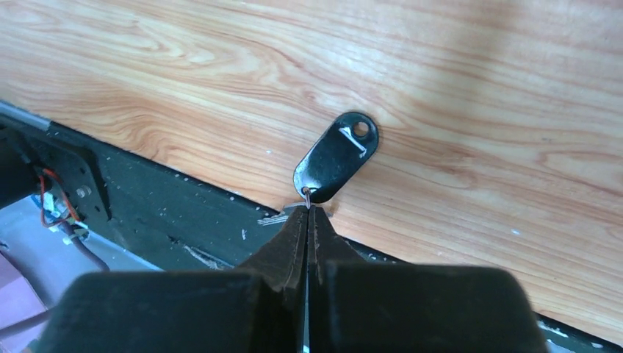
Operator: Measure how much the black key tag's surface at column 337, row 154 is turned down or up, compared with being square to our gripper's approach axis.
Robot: 22° up
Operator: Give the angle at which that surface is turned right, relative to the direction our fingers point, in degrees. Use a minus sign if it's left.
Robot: -27
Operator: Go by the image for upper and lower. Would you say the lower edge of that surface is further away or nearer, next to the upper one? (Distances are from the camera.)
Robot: further away
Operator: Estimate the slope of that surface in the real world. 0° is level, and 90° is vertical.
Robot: 3°
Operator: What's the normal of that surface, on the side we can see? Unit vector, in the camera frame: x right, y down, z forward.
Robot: x=-0.43, y=0.43, z=-0.79
